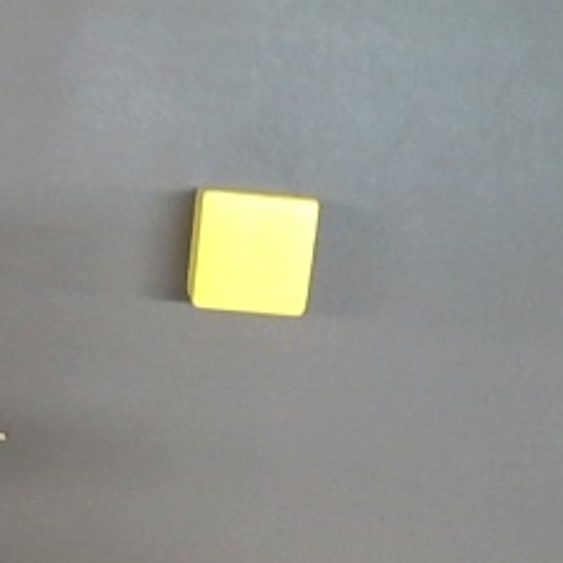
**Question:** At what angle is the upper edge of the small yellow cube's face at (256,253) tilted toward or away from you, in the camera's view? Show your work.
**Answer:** Normal (right, down, forward): [0.09, 0.16, -0.98]
Result: toward by 8°

